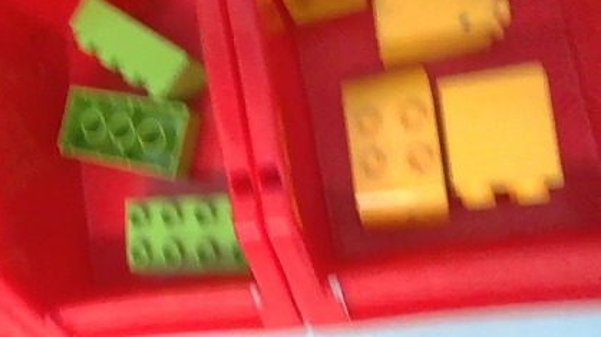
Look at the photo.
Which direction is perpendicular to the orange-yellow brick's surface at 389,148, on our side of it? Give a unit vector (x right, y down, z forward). [-0.22, -0.08, -0.97]
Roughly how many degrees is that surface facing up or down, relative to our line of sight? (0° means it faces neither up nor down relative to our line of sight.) 6 degrees up
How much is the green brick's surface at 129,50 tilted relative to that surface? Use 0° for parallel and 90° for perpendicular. 3 degrees
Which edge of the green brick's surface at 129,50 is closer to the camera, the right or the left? Right
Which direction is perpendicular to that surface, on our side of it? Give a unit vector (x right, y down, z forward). [-0.17, -0.07, -0.98]
